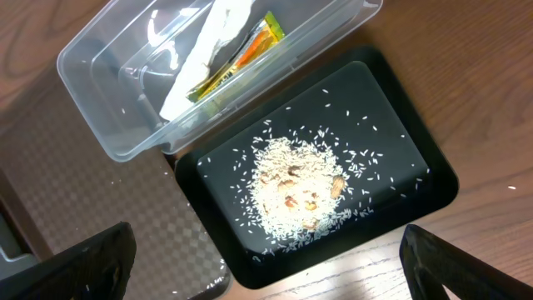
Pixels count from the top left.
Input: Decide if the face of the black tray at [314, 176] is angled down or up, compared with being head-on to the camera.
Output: down
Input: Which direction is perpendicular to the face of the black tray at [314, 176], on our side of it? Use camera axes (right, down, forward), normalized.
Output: [-0.23, 0.13, -0.97]
